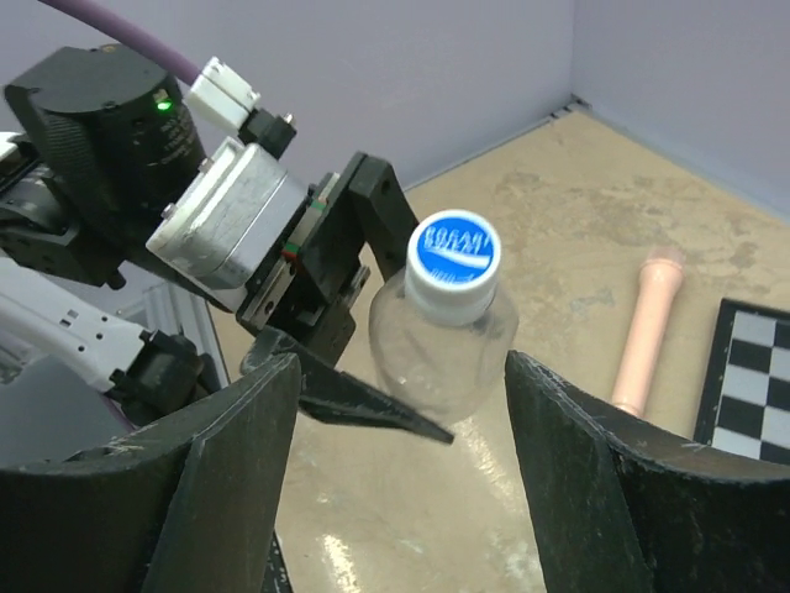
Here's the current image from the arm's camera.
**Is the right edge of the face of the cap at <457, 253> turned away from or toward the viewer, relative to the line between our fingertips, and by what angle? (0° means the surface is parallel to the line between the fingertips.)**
Toward the viewer by 3°

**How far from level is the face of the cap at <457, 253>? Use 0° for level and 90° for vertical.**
22°

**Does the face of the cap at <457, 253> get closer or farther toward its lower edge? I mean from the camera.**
Closer

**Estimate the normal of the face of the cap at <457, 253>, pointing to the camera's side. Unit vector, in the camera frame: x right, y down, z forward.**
[-0.07, -0.35, -0.93]

